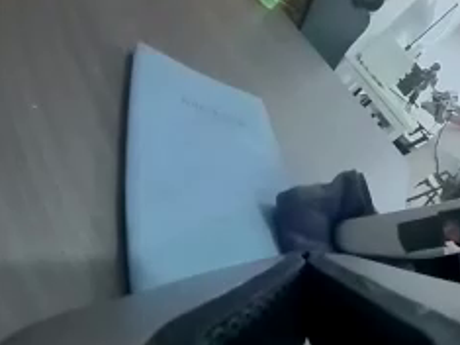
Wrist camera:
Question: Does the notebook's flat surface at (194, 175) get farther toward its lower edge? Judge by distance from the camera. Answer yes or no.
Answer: No

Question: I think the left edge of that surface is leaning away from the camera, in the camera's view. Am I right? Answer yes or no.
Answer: No

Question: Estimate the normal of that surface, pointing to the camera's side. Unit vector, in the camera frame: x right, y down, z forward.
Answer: (0.59, -0.53, -0.61)

